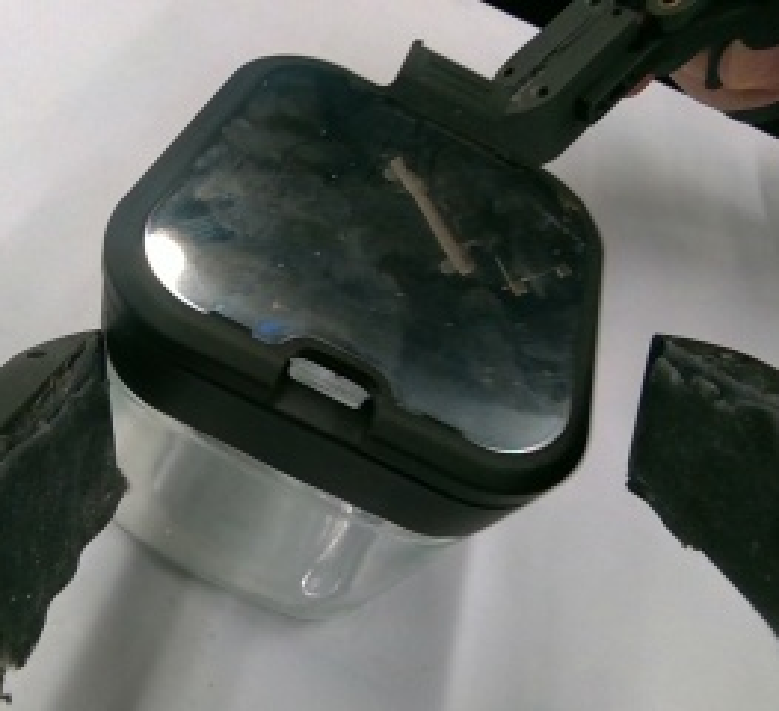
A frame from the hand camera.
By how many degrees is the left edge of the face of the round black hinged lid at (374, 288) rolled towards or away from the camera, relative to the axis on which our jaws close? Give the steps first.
Normal (right, down, forward): [0.33, -0.54, -0.78]
Line between the fingertips: [0.99, 0.01, 0.13]
Result: 13 degrees towards the camera

